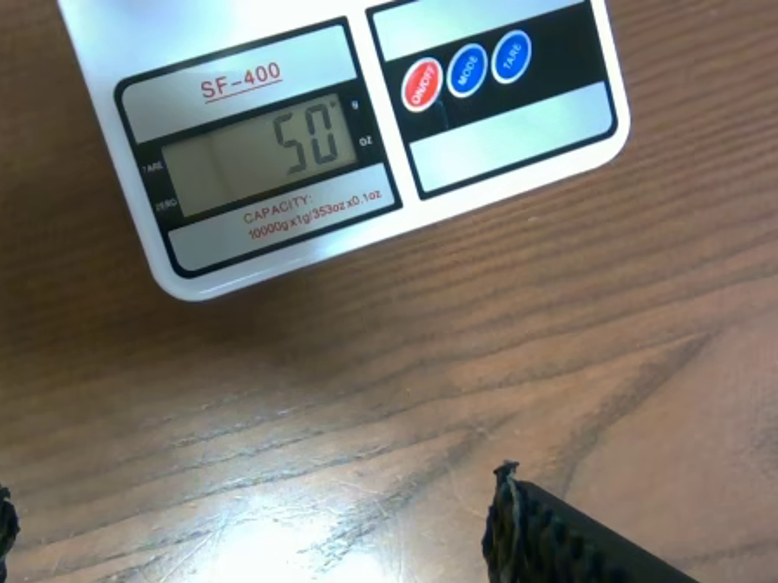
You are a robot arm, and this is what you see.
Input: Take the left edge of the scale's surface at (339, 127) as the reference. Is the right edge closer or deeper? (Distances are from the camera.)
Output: Deeper.
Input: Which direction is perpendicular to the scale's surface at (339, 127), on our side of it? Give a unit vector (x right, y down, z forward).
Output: x=0.38, y=0.06, z=-0.92
